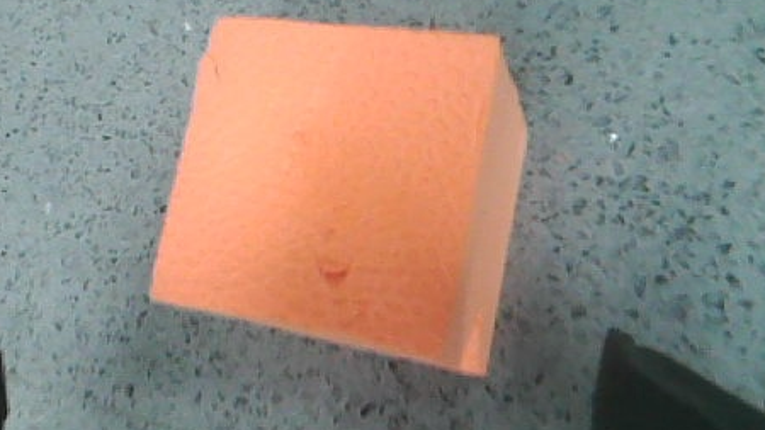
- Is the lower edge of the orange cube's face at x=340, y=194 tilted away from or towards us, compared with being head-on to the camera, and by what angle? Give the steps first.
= Normal (right, down, forward): [-0.23, -0.21, -0.95]
Result: 14 deg towards
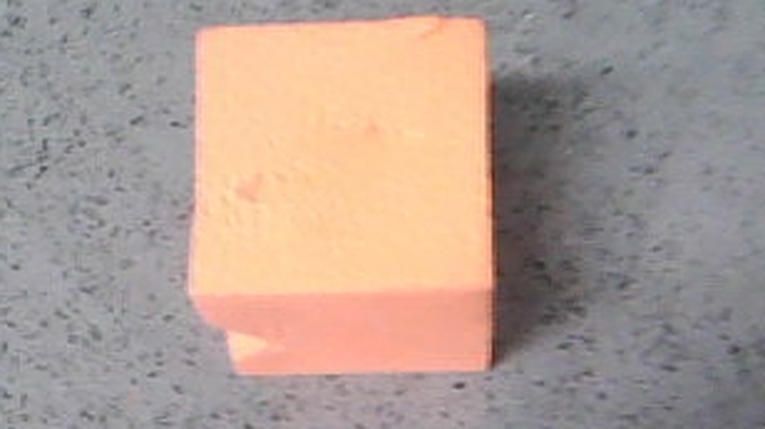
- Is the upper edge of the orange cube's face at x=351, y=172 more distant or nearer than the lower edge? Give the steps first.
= Normal (right, down, forward): [-0.05, -0.39, -0.92]
Result: More distant
